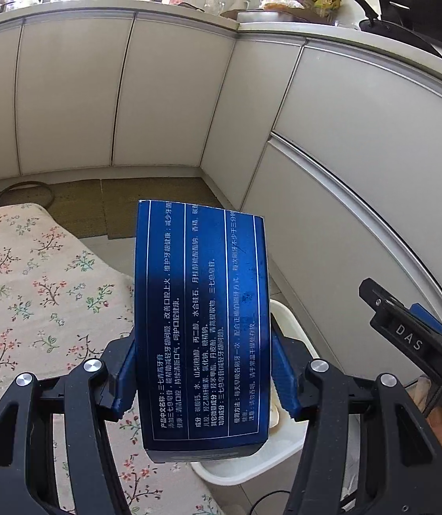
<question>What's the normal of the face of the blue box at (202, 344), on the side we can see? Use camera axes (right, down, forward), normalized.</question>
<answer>[0.21, -0.26, -0.94]</answer>
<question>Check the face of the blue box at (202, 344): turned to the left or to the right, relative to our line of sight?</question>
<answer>to the right</answer>
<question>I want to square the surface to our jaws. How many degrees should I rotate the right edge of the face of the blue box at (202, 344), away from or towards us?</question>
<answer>turn it 9 degrees towards us</answer>
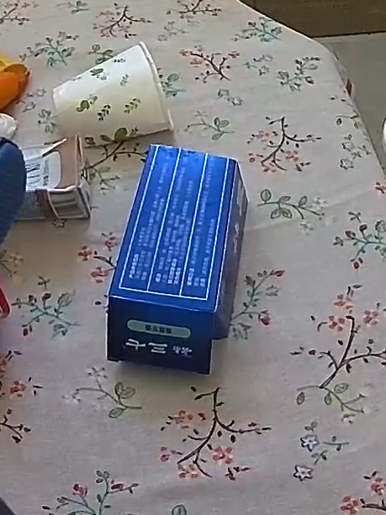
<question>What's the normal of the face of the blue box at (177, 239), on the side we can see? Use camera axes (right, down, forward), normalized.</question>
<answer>[-0.06, -0.48, -0.87]</answer>
